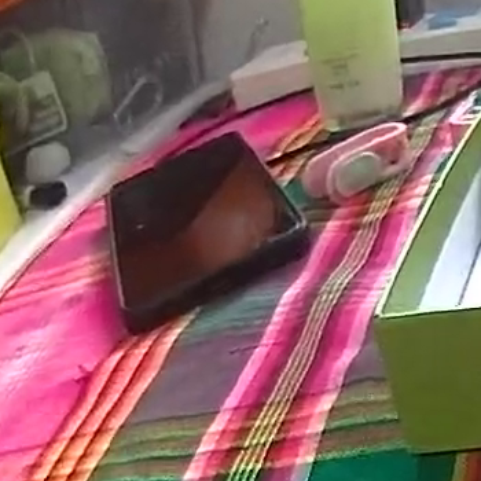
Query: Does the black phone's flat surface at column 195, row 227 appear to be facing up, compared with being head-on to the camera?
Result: yes
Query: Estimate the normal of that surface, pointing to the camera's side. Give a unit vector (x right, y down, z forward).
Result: [-0.33, -0.86, -0.39]
